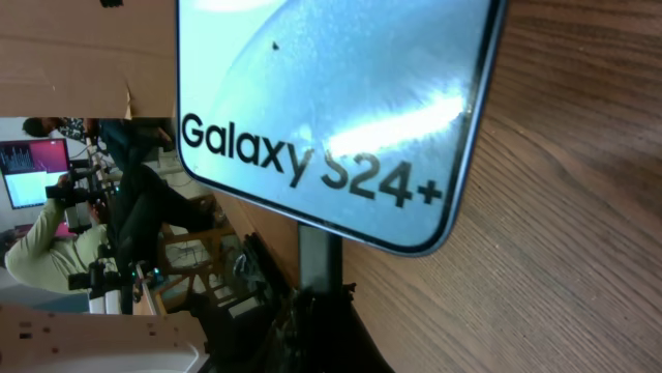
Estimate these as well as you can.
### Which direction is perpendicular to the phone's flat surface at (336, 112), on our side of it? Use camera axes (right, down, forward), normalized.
(-0.48, 0.19, -0.86)

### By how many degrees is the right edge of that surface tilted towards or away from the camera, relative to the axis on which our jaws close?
29 degrees towards

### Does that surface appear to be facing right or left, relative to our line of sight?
left

